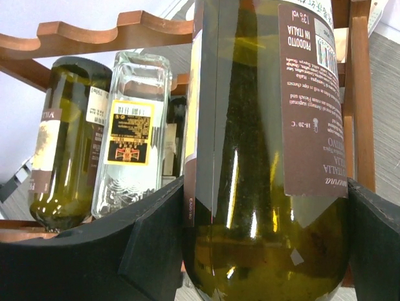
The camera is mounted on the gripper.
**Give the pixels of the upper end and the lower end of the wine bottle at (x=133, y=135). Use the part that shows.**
(x=145, y=51) and (x=120, y=219)

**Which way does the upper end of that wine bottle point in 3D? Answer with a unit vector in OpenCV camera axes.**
x=0.09, y=-0.98, z=0.18

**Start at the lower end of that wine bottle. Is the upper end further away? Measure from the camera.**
yes

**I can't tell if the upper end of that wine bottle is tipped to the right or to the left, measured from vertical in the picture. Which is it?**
to the right

